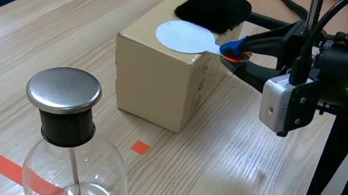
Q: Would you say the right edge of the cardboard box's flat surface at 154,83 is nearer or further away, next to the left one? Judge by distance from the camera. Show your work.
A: Normal (right, down, forward): (-0.43, 0.47, -0.77)
Result: Nearer.
